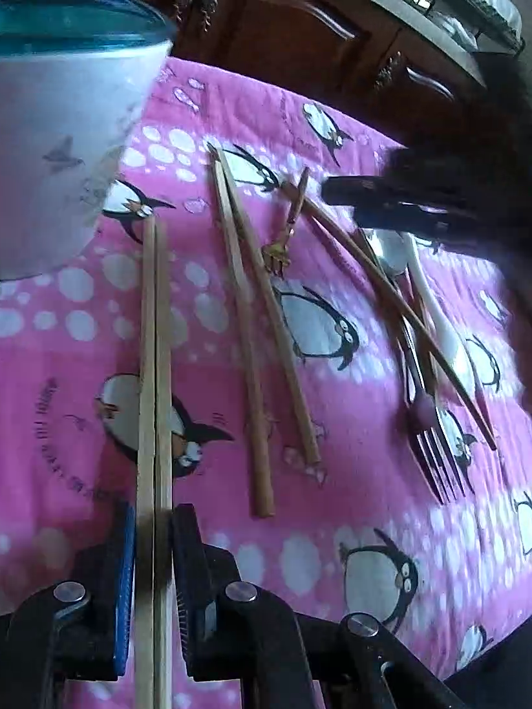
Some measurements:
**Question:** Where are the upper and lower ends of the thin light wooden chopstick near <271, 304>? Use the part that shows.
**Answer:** <214, 149> and <311, 465>

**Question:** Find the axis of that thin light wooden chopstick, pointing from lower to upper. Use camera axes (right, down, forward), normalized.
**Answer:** [-0.21, -0.87, 0.44]

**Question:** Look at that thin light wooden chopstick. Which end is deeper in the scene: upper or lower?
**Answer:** upper

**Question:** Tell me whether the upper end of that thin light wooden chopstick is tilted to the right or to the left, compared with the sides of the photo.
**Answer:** left

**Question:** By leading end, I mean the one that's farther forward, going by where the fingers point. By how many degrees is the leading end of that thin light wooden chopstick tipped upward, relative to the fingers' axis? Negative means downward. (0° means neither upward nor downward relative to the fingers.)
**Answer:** 55

